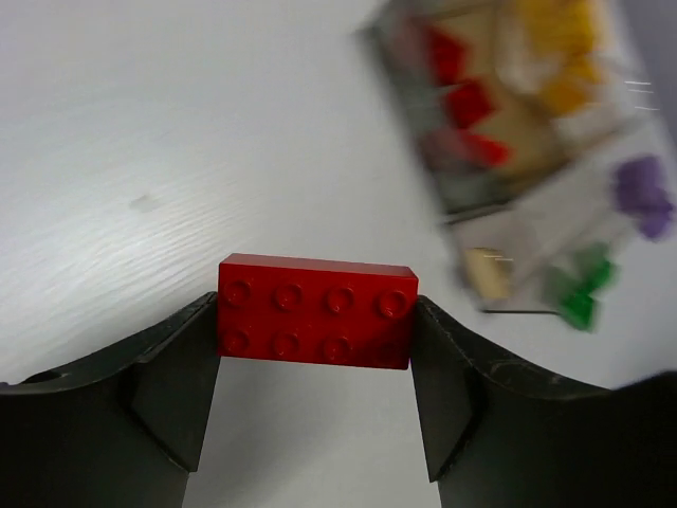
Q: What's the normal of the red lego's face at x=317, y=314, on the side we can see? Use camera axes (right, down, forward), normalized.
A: [0.01, 0.18, -0.98]
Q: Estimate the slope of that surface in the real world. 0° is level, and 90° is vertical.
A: 32 degrees
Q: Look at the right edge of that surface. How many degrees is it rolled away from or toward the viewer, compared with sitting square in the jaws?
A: 0 degrees
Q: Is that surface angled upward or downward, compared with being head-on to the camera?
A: downward
